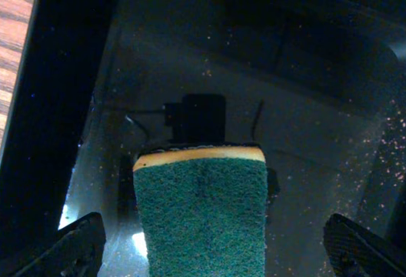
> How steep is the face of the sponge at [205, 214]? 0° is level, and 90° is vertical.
2 deg
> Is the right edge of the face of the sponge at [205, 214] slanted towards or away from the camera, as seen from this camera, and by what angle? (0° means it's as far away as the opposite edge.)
3 deg away
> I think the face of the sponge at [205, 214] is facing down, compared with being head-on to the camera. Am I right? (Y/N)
Y
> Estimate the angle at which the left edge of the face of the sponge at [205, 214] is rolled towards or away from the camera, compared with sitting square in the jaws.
5 deg towards
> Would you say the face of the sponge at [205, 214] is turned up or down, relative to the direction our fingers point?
up
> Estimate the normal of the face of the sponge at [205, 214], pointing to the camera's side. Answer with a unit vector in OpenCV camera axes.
(0.03, 0.11, -0.99)
